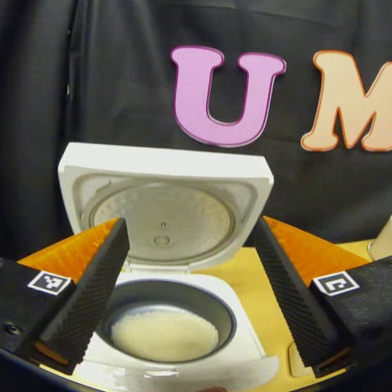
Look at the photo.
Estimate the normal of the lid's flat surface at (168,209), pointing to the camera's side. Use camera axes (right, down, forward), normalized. [0.09, 0.69, -0.71]
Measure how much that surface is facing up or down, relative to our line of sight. 48 degrees down
